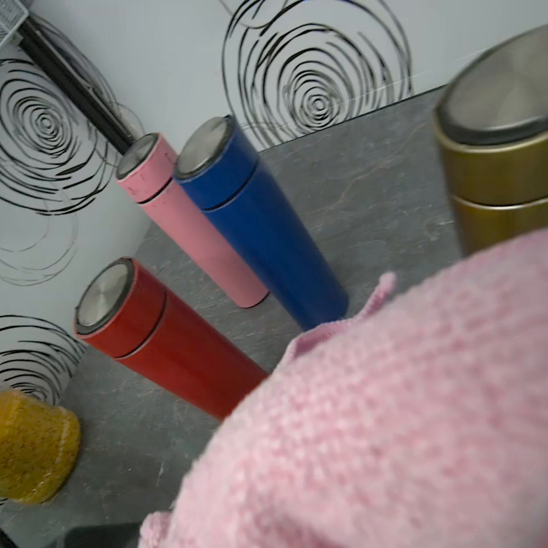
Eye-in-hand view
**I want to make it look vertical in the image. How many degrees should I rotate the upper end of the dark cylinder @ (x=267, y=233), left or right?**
turn it 37° right

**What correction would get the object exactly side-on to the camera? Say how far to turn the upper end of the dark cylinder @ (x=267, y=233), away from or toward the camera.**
turn it 38° away from the camera

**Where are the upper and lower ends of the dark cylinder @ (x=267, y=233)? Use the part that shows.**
(x=192, y=133) and (x=334, y=323)

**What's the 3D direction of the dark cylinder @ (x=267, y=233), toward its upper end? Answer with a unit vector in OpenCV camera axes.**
[-0.51, -0.58, -0.64]

